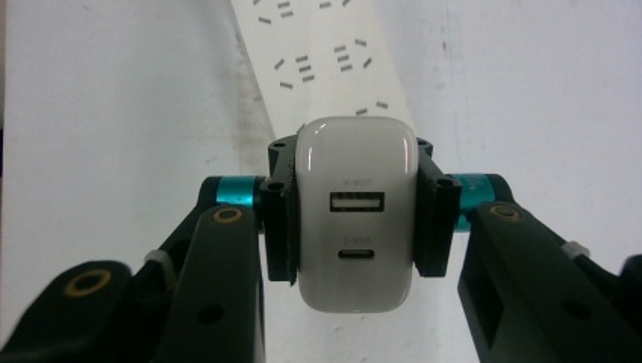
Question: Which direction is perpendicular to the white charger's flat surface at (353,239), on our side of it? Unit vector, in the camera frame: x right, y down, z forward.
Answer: x=-0.05, y=0.19, z=-0.98

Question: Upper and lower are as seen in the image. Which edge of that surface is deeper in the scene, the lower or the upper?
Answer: Lower

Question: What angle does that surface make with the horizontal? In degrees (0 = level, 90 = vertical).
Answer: 19°

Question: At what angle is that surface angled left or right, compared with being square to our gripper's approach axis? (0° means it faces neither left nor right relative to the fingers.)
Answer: 3° left

